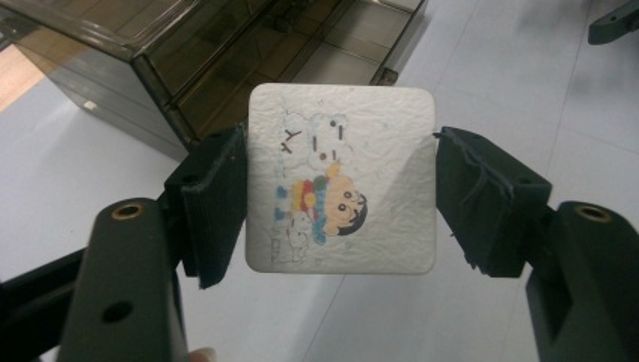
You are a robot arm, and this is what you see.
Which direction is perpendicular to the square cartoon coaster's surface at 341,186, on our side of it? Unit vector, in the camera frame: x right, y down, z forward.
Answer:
x=0.00, y=-0.13, z=-0.99
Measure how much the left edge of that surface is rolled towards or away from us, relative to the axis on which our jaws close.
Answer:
0°
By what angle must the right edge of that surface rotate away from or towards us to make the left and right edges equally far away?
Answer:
Turn it towards us by 4°
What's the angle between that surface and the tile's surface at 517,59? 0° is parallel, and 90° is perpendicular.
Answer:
21°
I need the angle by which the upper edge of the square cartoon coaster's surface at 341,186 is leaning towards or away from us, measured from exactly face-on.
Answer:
Away from us by 7°
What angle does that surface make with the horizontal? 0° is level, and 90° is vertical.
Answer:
21°
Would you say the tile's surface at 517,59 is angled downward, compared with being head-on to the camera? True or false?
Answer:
False
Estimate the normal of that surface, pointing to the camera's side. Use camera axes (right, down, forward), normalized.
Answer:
x=-0.02, y=-0.47, z=-0.88
